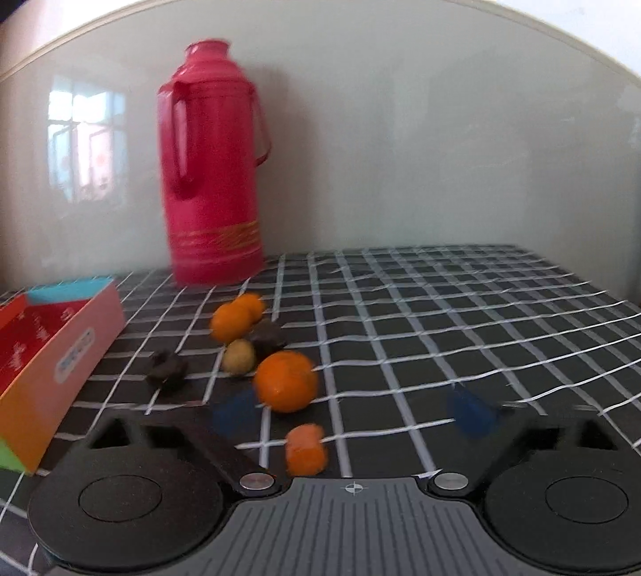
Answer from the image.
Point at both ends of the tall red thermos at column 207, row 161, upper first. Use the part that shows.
column 211, row 39 and column 218, row 286
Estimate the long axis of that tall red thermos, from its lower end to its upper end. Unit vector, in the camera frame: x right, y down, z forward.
x=-0.02, y=-0.92, z=-0.39
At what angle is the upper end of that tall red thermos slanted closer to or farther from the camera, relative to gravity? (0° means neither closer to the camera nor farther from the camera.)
2 degrees closer to the camera
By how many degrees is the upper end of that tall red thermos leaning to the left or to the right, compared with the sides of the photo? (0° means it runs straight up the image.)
2 degrees to the left
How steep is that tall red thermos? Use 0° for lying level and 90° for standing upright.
88 degrees
